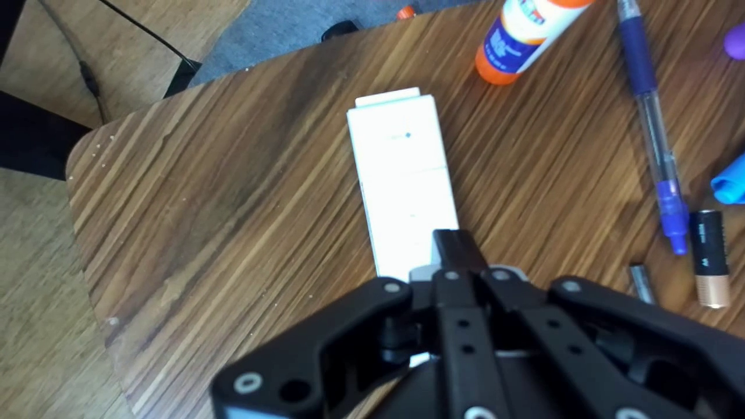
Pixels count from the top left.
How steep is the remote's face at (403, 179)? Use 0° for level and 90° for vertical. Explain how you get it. Normal (right, down, forward): (0.00, -0.07, -1.00)
Up: (0.02, -0.05, -1.00)
Result: 2°
